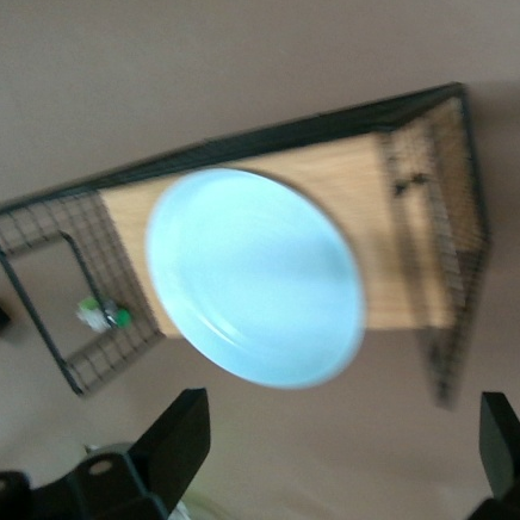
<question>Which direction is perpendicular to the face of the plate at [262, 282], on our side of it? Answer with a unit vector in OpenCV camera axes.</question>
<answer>[-0.51, 0.39, -0.77]</answer>
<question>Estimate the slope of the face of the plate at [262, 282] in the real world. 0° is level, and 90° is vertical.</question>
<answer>2°</answer>
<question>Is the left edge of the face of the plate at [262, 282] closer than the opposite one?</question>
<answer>no</answer>
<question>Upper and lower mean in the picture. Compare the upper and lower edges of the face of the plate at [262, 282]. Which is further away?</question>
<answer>lower</answer>
